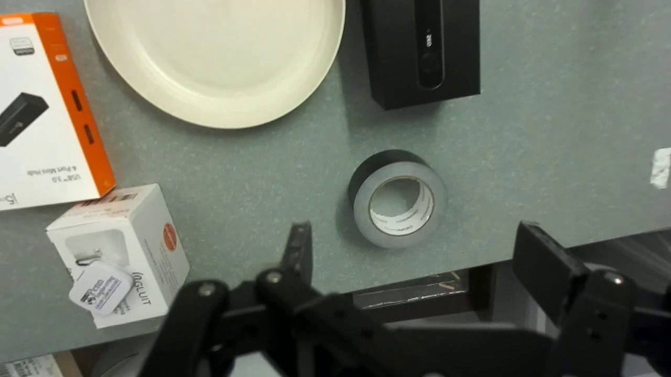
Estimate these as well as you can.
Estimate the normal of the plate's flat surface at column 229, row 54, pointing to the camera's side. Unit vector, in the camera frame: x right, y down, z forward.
(0.10, 0.39, -0.92)
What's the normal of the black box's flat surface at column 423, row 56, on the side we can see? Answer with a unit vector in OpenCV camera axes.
(0.08, 0.37, -0.92)
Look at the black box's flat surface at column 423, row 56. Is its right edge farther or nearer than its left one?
Farther
